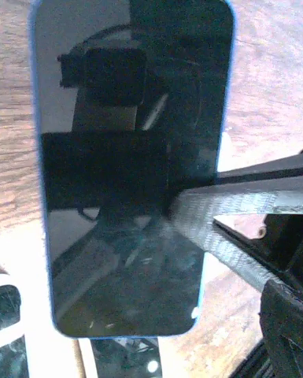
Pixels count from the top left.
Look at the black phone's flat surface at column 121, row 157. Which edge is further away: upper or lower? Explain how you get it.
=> Normal (right, down, forward): x=0.15, y=0.36, z=-0.92
Result: The lower edge
